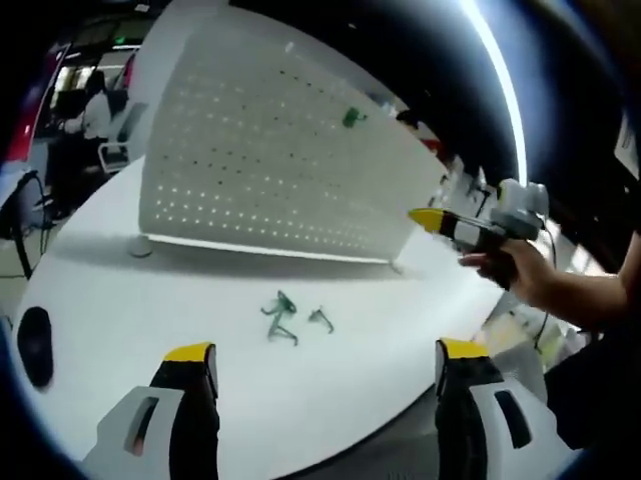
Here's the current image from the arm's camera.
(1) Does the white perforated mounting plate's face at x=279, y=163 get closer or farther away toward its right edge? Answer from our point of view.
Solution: Farther away
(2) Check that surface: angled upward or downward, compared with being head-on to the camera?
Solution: Down
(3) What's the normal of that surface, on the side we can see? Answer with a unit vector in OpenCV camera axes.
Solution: [0.44, 0.53, -0.72]
